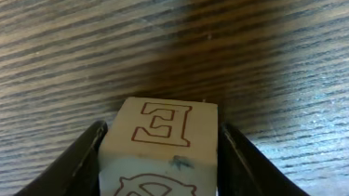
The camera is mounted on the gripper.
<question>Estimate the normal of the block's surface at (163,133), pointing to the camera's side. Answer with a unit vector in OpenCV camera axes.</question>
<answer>[0.03, -0.86, -0.51]</answer>
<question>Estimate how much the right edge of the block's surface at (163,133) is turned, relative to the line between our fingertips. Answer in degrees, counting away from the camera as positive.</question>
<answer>0</answer>
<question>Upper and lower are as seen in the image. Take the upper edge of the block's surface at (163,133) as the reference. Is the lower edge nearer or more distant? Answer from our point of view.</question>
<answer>nearer</answer>
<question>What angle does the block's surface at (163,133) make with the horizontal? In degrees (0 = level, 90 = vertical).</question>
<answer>87 degrees</answer>
